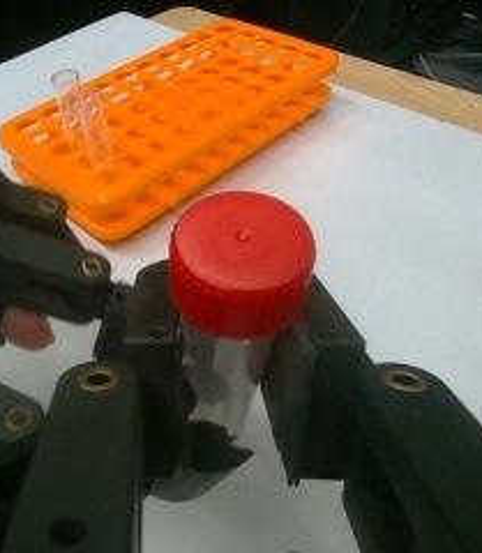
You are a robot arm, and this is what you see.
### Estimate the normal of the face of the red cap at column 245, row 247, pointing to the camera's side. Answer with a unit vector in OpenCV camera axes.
[0.13, -0.58, -0.80]

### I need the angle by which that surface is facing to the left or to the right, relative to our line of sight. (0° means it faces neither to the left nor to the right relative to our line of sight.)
10 degrees right.

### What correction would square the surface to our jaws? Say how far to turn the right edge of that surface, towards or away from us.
0 degrees.

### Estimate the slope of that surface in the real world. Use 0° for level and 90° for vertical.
9 degrees.

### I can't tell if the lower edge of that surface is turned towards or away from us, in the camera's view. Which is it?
Towards.

